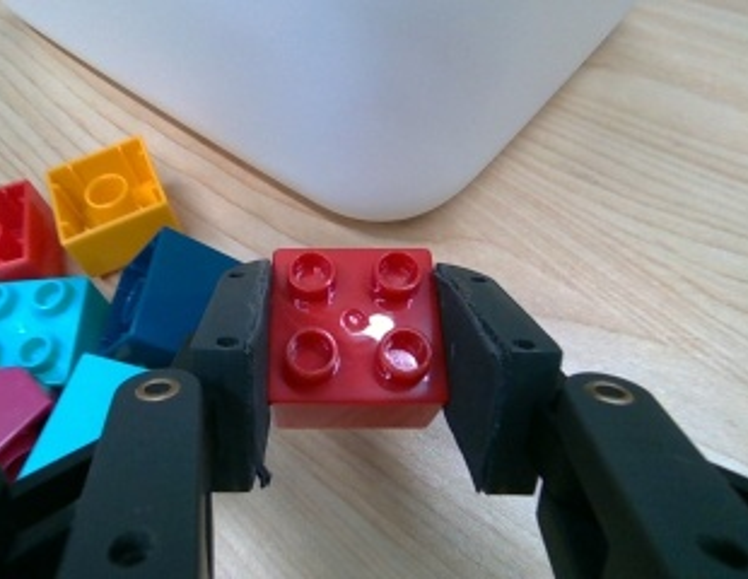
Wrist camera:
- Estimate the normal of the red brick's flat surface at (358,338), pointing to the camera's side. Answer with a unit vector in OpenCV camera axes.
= [0.09, -0.50, -0.86]
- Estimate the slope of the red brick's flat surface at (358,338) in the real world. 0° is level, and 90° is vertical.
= 5 deg
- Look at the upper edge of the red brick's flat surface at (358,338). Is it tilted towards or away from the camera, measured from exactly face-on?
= away from the camera
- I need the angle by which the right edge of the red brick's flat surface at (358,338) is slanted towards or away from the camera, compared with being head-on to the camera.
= away from the camera by 4 deg
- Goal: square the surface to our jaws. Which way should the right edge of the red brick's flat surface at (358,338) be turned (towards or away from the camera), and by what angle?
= turn it away from the camera by 1 deg
